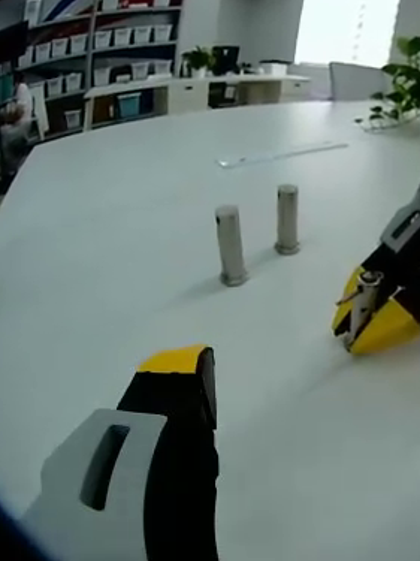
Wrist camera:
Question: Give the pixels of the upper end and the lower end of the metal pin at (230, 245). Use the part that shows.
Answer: (226, 205) and (235, 286)

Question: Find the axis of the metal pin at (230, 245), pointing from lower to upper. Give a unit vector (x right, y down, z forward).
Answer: x=-0.14, y=-0.79, z=-0.60

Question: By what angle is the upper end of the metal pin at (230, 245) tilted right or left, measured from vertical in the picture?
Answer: 6 degrees left

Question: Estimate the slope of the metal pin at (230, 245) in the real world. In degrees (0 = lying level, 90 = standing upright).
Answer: 89 degrees

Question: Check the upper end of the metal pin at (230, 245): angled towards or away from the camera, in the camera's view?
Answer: towards the camera

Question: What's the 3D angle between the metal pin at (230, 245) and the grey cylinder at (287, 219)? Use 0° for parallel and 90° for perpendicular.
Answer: 1 degree

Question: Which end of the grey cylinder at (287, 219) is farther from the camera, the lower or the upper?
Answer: the lower end

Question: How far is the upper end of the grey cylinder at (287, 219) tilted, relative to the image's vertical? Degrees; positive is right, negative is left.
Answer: 1

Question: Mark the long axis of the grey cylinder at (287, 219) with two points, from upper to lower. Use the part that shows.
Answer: (288, 184) and (287, 255)

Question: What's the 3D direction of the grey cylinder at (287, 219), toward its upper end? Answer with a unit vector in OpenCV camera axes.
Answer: x=-0.14, y=-0.77, z=-0.62

